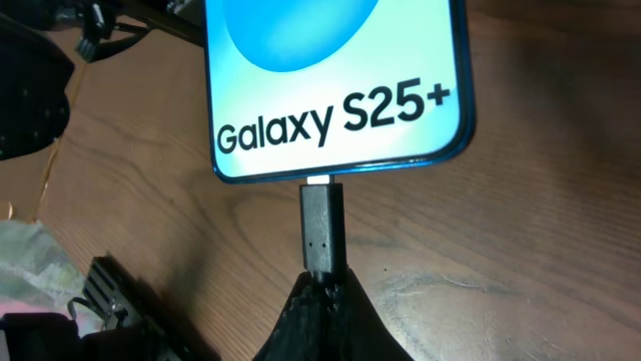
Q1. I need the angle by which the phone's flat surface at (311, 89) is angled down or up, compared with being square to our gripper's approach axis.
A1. 17 degrees up.

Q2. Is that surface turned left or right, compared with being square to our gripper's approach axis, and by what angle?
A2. 31 degrees left.

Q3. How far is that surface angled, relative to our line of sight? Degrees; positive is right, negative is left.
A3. -31

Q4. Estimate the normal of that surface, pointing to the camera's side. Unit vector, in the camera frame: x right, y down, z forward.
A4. [-0.50, 0.11, -0.86]

